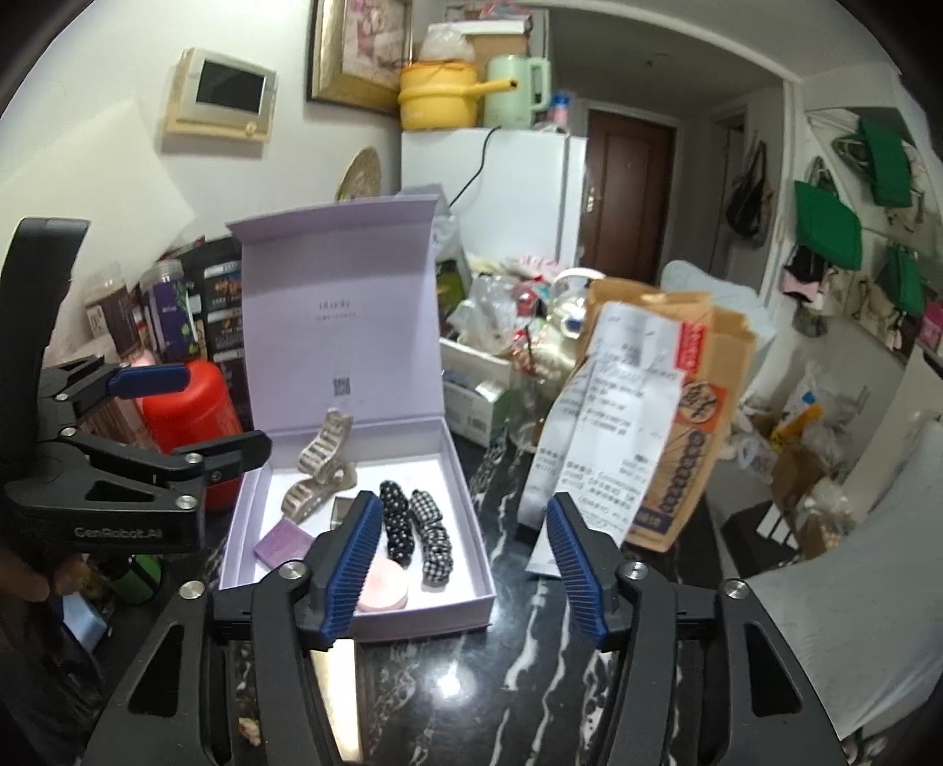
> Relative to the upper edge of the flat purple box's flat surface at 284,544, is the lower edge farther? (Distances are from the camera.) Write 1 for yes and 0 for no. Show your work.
Normal (right, down, forward): (0.03, -0.83, -0.55)
Result: 0
